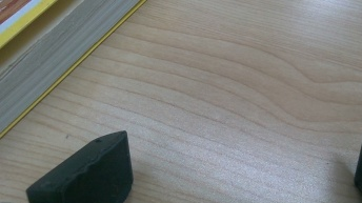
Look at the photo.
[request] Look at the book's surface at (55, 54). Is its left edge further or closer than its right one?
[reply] closer
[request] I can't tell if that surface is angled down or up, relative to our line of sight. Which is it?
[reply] down
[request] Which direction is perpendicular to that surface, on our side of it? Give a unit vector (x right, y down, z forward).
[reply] (0.83, 0.42, -0.36)
